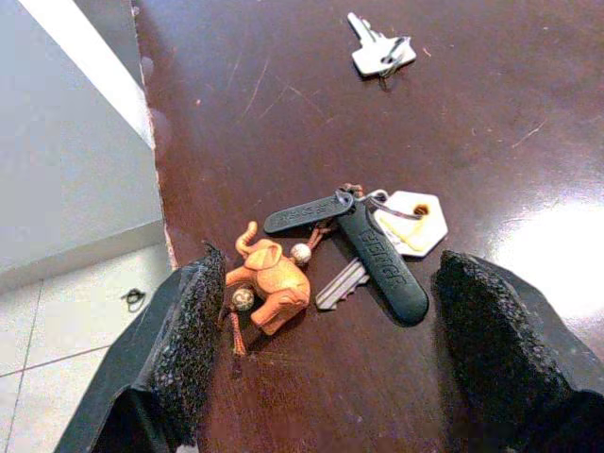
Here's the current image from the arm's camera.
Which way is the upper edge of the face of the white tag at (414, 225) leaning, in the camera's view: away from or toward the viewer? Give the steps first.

Normal (right, down, forward): [-0.23, -0.51, -0.83]
Result: Away from the viewer

